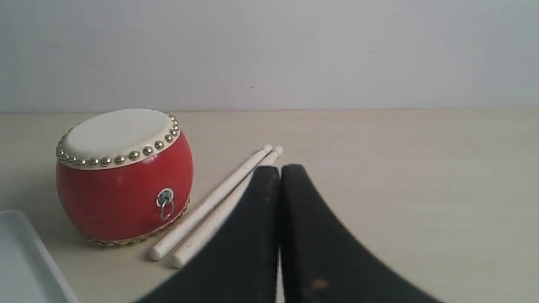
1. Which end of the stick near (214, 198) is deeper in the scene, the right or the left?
Right
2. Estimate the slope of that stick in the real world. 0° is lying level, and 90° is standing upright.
1°
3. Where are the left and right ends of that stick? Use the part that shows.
(152, 258) and (270, 145)
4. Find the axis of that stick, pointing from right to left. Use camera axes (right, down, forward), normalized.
x=-0.49, y=0.46, z=-0.74
